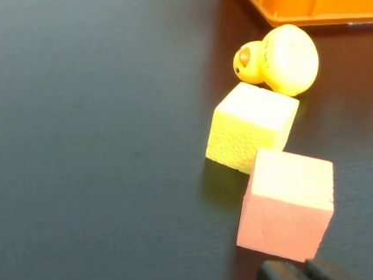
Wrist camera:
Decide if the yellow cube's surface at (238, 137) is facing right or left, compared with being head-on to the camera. left
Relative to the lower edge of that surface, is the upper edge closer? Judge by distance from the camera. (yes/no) yes
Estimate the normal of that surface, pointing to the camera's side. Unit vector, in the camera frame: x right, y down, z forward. [-0.46, 0.47, -0.75]
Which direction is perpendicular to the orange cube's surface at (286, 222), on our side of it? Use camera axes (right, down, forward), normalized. [-0.23, 0.51, -0.83]
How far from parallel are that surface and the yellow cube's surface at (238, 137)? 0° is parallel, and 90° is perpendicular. 14 degrees
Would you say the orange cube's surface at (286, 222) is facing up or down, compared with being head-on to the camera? down
